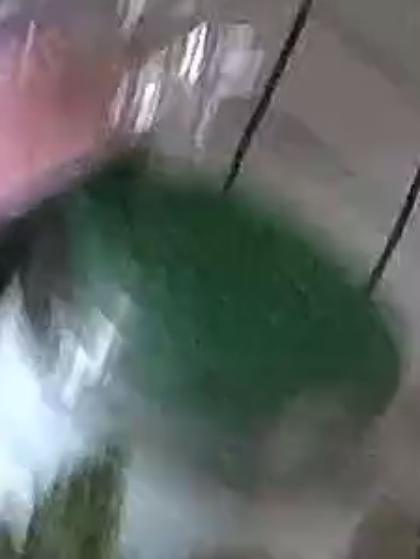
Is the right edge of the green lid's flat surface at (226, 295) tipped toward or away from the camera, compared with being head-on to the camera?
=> away
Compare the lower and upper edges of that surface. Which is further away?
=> upper
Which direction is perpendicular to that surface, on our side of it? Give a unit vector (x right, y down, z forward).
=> [0.40, -0.77, -0.50]
